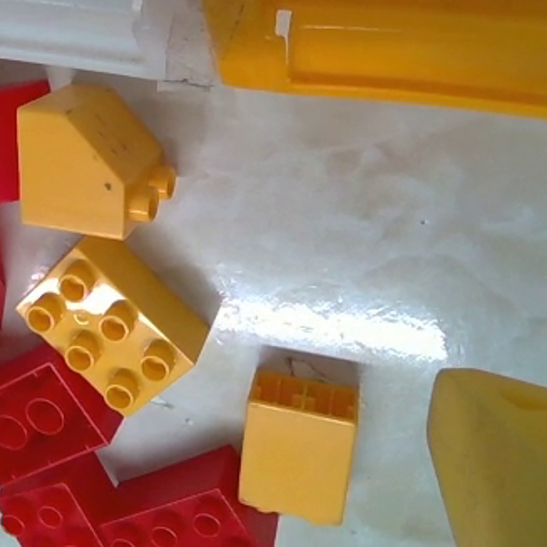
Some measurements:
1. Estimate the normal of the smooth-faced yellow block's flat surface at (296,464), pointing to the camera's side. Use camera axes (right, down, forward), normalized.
(-0.15, 0.45, -0.88)
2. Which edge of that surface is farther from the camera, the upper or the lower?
lower
